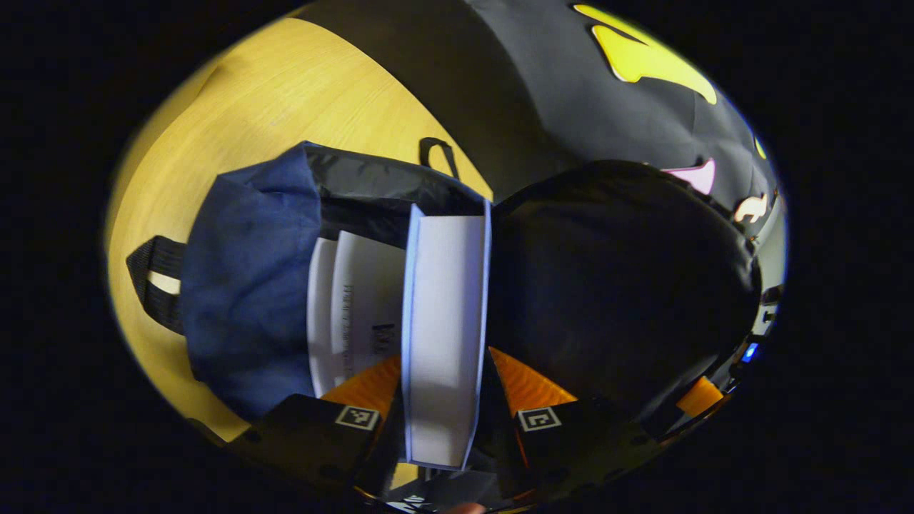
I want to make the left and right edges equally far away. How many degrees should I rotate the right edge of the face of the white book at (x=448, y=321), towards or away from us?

Turn it 6° away from us.

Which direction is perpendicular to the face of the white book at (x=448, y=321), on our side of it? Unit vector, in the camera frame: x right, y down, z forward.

[-0.06, -0.18, -0.98]

